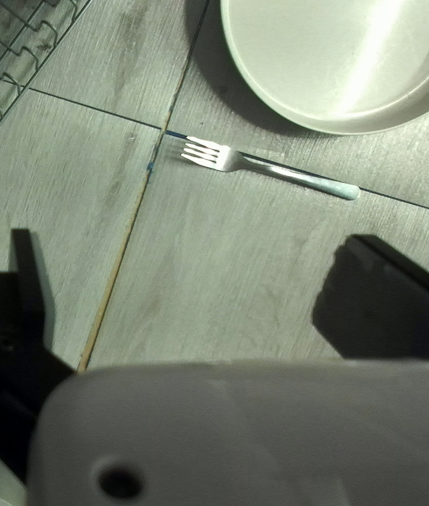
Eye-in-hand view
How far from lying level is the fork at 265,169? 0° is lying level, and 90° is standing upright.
1°
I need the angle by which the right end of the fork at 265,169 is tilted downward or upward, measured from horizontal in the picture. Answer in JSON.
{"direction": "down", "degrees": 15}
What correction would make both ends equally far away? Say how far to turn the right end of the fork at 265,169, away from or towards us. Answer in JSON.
{"turn": "towards", "degrees": 26}
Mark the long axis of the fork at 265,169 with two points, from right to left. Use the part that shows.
359,194 and 182,147
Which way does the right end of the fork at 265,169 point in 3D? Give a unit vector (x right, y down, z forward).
x=0.88, y=0.26, z=0.40
